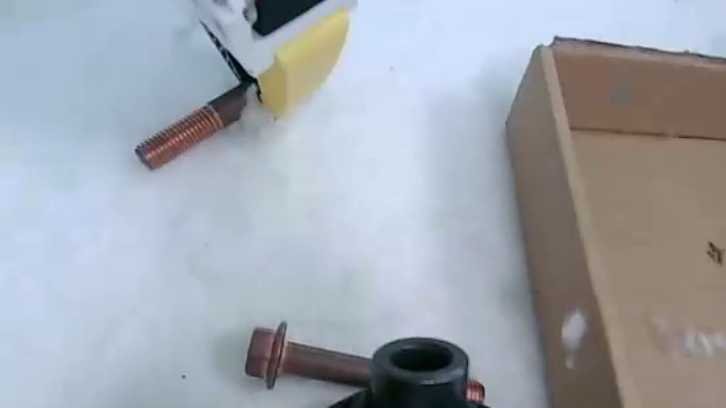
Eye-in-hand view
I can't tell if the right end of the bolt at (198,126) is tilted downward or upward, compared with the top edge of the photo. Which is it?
Upward
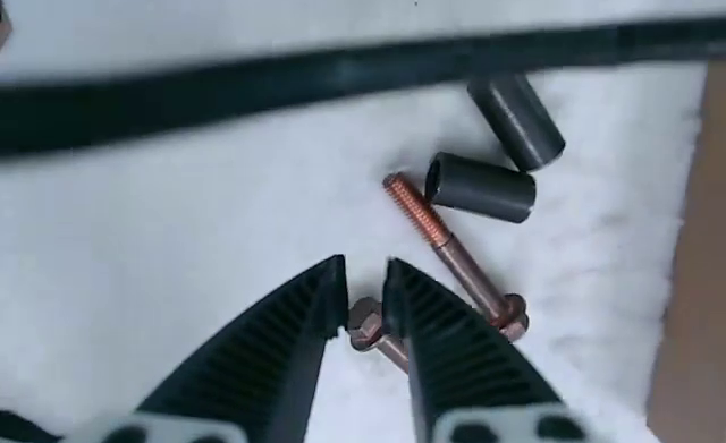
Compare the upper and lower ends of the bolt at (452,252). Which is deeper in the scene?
The lower end
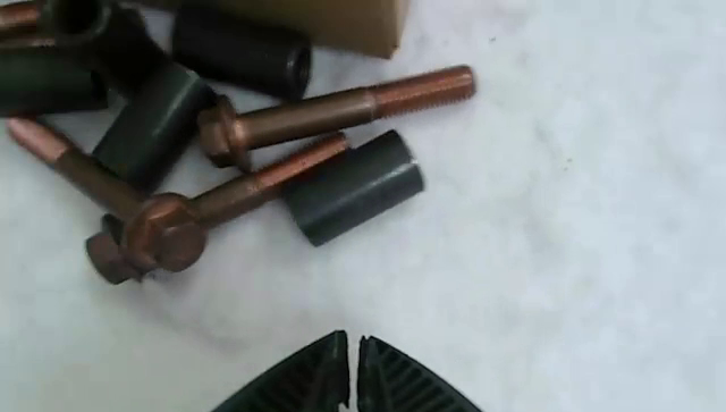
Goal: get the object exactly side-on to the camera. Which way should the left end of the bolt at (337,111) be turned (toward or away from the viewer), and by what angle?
Turn it away from the viewer by 5°
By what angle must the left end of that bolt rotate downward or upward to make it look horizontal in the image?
Turn it upward by 14°
